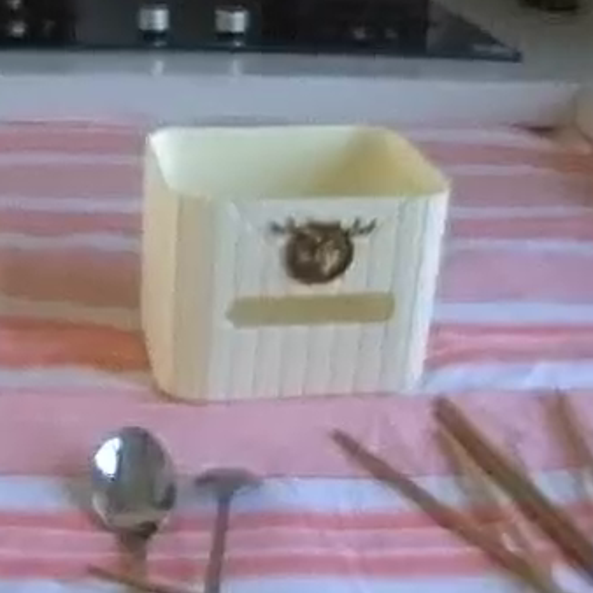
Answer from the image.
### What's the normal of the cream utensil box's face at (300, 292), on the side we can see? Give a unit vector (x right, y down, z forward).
(0.23, 0.45, -0.86)

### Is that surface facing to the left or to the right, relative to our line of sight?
right

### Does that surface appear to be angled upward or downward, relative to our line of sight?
down

